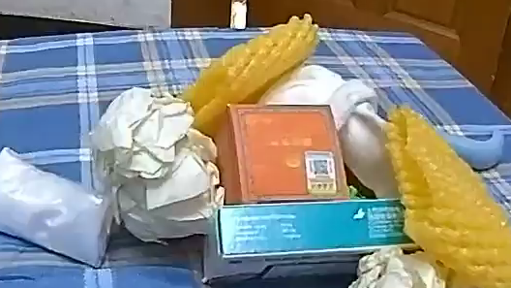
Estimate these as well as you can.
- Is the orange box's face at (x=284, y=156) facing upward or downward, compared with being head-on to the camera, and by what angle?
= upward by 23 degrees
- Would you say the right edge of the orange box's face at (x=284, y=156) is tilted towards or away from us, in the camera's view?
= away from us
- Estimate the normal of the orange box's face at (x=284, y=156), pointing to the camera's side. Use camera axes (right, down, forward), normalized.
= (0.22, -0.40, -0.89)
